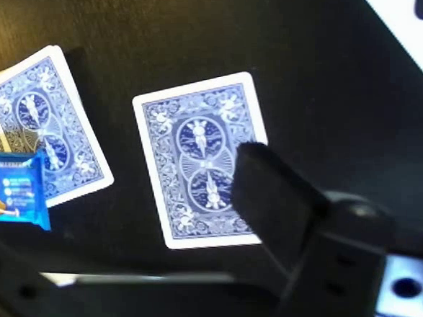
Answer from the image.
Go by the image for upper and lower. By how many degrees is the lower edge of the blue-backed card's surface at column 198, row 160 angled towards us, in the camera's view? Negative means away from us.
-10

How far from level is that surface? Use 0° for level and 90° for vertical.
1 degree

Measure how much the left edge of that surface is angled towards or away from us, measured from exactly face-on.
11 degrees away

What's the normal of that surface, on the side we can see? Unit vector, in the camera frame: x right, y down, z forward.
[-0.17, 0.17, -0.97]

